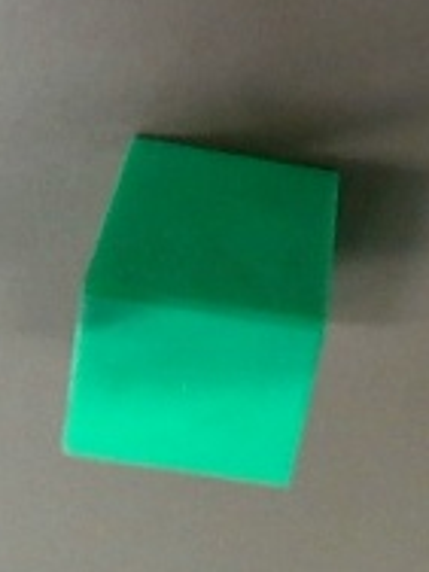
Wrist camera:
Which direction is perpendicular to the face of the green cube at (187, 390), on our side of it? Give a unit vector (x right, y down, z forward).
x=-0.14, y=0.57, z=-0.81
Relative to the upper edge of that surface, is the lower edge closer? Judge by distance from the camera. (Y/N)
N
